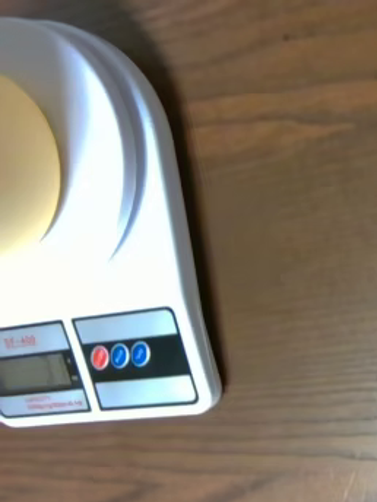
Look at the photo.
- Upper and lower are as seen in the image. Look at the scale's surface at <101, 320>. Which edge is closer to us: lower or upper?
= Upper
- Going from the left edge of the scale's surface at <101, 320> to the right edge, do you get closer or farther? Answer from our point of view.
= Closer
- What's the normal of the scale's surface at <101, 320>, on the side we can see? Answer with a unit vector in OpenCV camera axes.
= x=-0.65, y=0.17, z=-0.74
